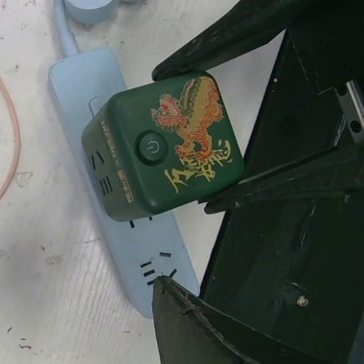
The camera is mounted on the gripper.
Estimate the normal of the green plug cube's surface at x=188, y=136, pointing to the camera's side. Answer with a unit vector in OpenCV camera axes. [0.44, -0.14, -0.89]
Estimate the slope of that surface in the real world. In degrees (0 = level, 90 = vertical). 6 degrees.
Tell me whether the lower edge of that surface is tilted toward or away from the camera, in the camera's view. Toward the camera.
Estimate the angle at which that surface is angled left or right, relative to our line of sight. Right by 27 degrees.
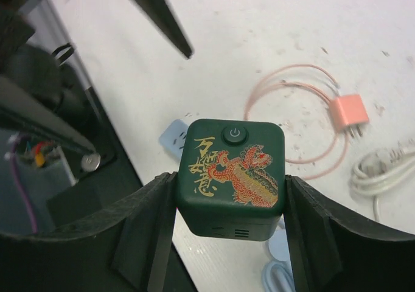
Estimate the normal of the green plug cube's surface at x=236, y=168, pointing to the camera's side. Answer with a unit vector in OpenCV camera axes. [-0.10, -0.56, -0.82]
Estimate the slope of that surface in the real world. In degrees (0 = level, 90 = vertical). 19 degrees.
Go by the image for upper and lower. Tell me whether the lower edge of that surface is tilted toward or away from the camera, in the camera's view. Toward the camera.
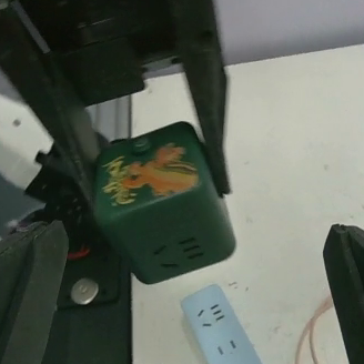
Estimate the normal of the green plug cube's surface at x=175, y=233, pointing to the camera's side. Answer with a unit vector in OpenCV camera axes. [0.13, 0.58, -0.80]
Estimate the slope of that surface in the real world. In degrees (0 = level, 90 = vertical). 76 degrees.
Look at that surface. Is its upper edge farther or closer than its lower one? Closer.
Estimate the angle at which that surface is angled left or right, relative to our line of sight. Right by 9 degrees.
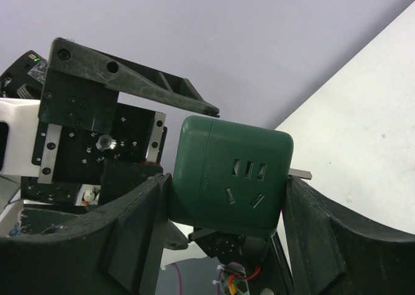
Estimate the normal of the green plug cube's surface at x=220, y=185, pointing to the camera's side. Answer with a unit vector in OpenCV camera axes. [-0.09, 0.00, -1.00]
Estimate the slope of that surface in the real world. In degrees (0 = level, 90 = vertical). 62 degrees.
